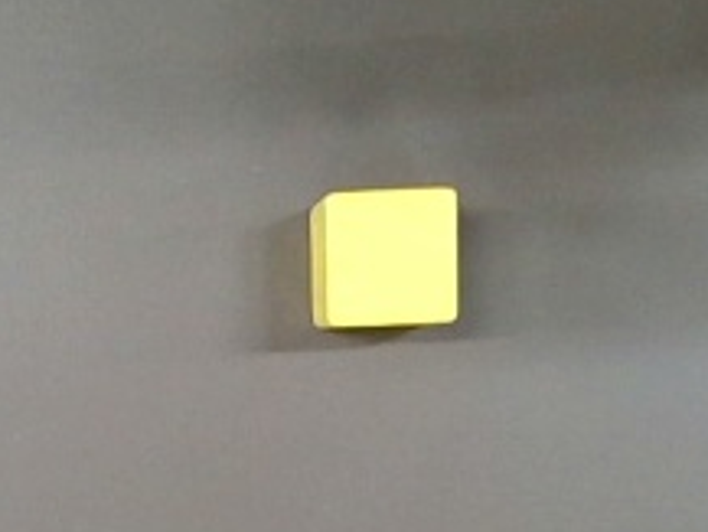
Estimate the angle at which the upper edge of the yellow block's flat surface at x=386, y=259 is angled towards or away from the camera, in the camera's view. 6° away
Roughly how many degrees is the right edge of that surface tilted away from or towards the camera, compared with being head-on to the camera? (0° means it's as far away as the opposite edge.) 9° away
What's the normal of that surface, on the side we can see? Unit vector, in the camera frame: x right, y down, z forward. [0.14, -0.09, -0.99]
